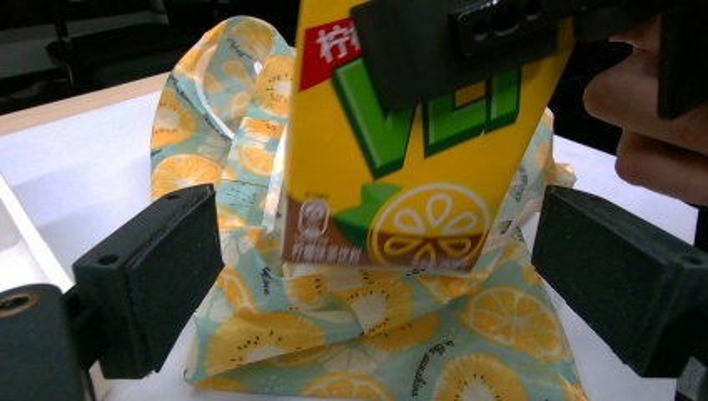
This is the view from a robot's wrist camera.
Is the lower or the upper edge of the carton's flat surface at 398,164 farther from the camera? Lower.
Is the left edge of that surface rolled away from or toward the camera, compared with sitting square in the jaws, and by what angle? 3 degrees toward.
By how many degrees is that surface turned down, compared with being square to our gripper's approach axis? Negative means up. 13
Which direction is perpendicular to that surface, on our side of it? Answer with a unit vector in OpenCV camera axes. [0.05, 0.51, -0.86]
